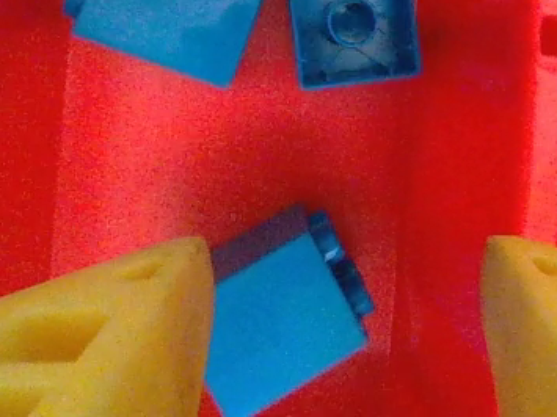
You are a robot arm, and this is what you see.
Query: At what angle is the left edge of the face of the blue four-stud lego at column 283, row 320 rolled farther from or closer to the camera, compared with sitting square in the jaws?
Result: closer by 8°
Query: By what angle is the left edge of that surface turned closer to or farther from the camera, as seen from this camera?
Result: closer by 3°
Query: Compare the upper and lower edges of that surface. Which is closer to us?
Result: upper
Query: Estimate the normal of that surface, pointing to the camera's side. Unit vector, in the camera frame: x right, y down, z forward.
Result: (0.03, 0.26, -0.96)
